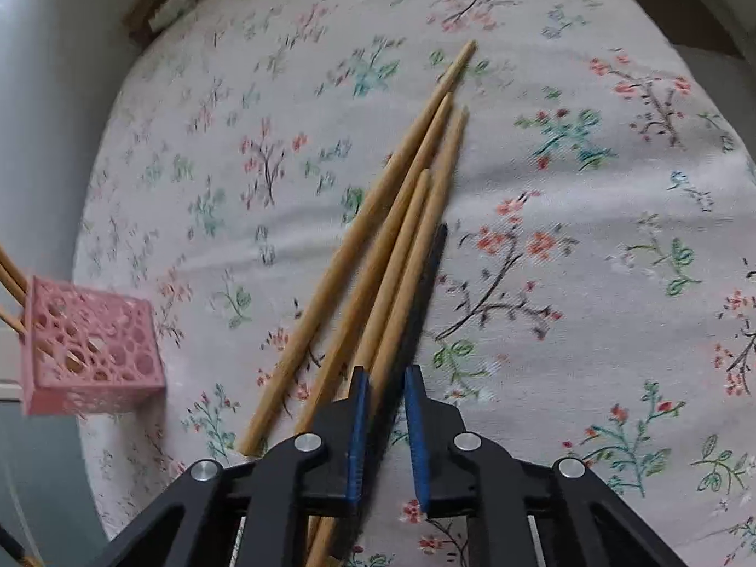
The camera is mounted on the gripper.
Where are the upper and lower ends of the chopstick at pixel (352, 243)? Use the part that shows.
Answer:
(474, 41) and (246, 455)
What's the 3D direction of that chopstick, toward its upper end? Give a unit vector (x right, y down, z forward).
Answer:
(0.48, -0.88, -0.06)
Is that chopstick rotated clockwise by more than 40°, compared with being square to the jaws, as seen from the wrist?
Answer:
No.
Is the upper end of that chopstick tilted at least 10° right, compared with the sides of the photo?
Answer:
Yes.
